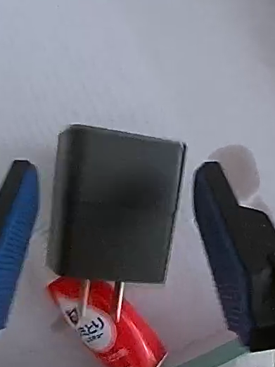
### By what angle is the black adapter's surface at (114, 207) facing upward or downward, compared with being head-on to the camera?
down by 11°

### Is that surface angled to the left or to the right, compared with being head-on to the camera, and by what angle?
right by 8°

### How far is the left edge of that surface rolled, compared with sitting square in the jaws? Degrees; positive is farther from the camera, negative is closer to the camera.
-7

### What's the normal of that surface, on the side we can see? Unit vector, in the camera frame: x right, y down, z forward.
(0.19, 0.13, -0.97)

